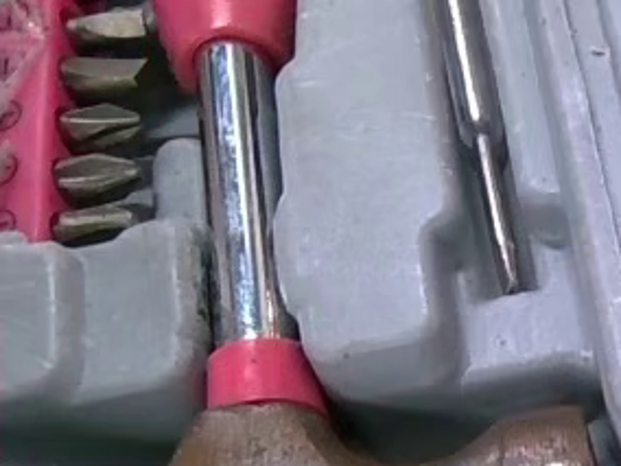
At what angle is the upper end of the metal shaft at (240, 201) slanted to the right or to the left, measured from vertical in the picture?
4 deg to the left

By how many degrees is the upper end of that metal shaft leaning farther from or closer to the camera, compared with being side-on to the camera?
37 deg farther from the camera

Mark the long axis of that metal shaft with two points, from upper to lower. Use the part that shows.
(230, 43) and (250, 344)

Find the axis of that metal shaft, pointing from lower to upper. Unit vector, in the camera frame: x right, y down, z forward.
(-0.02, -0.82, 0.57)

